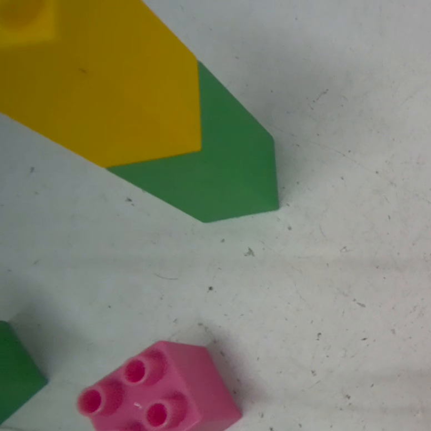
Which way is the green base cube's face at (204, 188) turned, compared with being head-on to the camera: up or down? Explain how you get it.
Normal (right, down, forward): (0.01, 0.91, -0.42)
Result: Down
